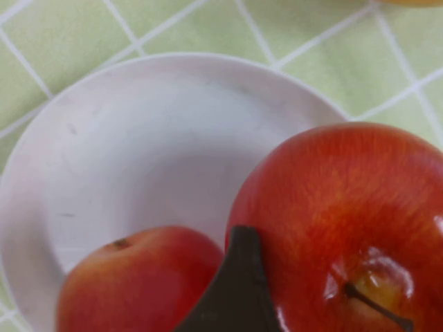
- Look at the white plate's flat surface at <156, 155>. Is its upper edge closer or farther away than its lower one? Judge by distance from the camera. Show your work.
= Normal (right, down, forward): x=-0.05, y=0.27, z=-0.96
Result: Closer
